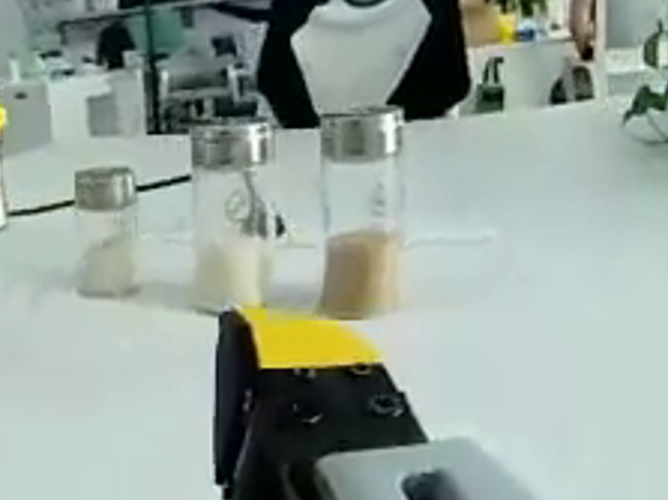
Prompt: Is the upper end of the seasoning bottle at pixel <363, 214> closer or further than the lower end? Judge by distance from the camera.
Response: closer

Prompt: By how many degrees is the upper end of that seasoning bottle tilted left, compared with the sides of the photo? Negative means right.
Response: -1

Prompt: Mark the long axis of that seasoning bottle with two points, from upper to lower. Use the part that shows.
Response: <361, 109> and <358, 318>

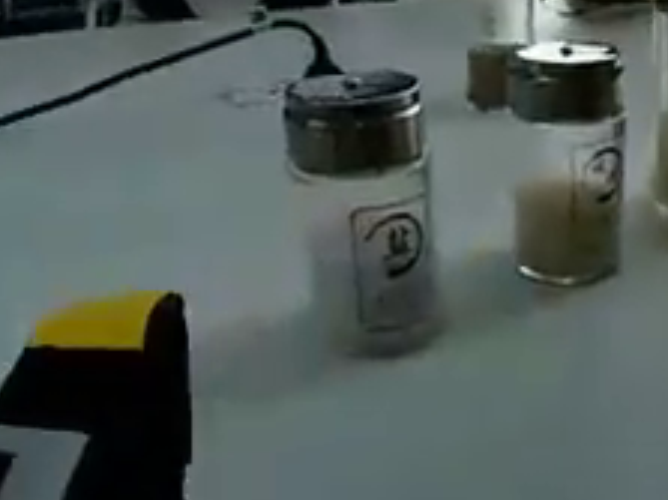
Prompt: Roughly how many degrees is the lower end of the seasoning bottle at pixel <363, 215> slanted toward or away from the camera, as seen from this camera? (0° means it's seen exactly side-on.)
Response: away by 23 degrees

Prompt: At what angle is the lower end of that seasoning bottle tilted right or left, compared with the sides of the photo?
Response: right by 8 degrees

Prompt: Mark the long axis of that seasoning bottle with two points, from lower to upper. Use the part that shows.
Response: <387, 355> and <346, 74>

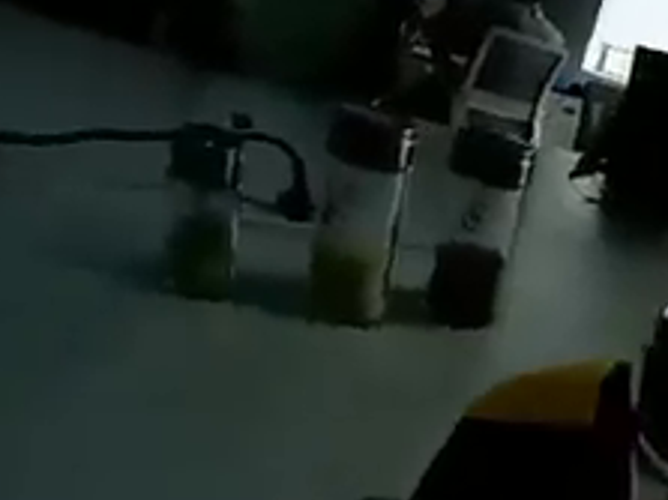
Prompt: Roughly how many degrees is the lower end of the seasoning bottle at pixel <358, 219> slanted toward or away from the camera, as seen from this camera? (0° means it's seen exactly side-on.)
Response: away by 20 degrees

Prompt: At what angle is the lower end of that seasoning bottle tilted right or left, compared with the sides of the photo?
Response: left by 9 degrees

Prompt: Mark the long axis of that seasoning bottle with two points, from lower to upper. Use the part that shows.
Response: <345, 324> and <378, 114>

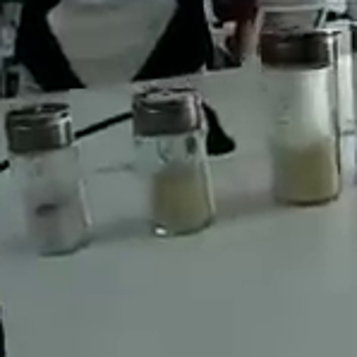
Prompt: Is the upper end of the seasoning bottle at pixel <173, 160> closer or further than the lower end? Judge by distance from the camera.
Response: closer

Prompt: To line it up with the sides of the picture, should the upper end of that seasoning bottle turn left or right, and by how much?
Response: turn it right by 13 degrees

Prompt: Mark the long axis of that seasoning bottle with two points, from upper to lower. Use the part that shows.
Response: <157, 87> and <191, 232>

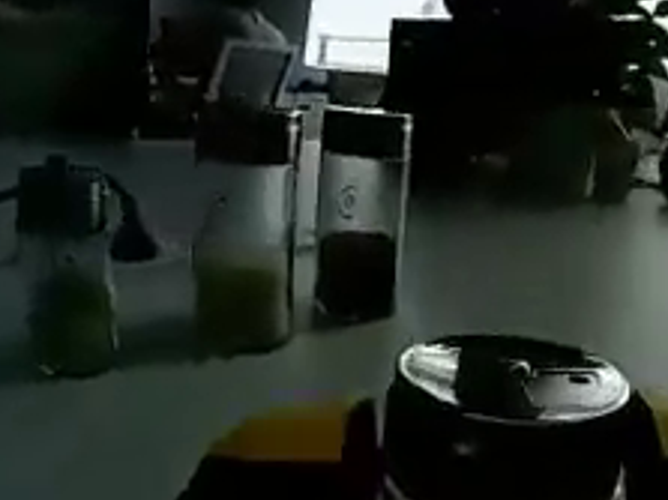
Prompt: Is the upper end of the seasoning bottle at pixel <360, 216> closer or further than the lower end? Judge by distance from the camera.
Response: closer

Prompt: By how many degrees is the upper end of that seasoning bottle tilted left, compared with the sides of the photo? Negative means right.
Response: -4

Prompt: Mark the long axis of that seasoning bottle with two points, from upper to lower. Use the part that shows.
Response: <368, 109> and <355, 323>

